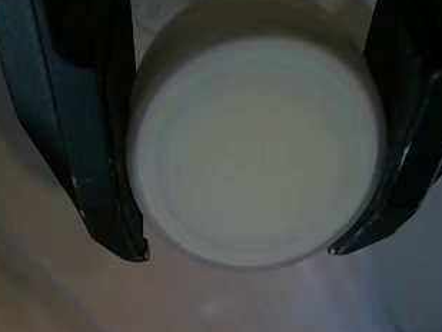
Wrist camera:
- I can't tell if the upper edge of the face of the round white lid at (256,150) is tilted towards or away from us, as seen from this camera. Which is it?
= towards us
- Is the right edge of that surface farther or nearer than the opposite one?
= farther
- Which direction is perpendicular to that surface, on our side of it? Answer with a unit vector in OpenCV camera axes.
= (0.10, 0.33, -0.94)
